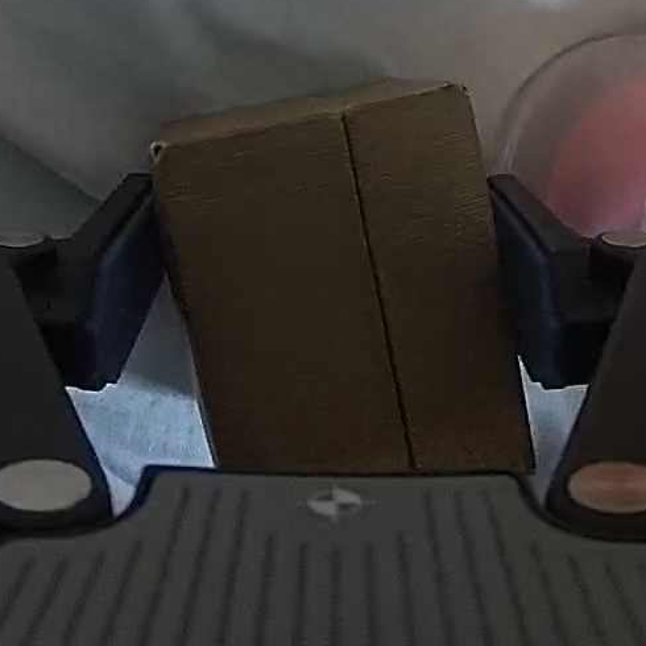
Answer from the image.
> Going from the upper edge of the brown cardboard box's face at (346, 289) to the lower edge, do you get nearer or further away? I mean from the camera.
Further away.
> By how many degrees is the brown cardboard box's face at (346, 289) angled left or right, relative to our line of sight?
Right by 5°.
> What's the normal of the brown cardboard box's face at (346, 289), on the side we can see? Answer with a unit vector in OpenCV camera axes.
x=0.07, y=0.23, z=-0.97
